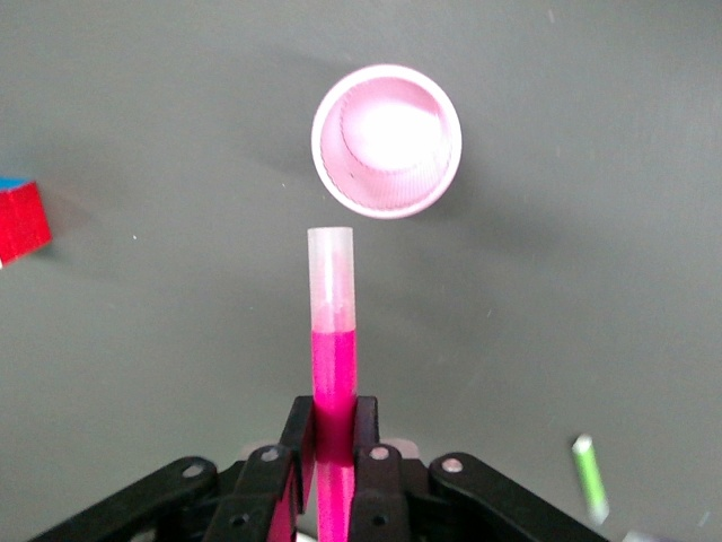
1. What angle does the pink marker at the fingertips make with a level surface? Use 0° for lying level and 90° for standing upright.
25°
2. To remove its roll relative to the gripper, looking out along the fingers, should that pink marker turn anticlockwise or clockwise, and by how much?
0°
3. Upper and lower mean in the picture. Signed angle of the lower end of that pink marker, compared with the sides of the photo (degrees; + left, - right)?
-1
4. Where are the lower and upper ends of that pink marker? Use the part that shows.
x=336, y=541 and x=331, y=228
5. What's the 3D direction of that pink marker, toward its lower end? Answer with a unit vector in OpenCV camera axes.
x=0.01, y=1.00, z=0.03
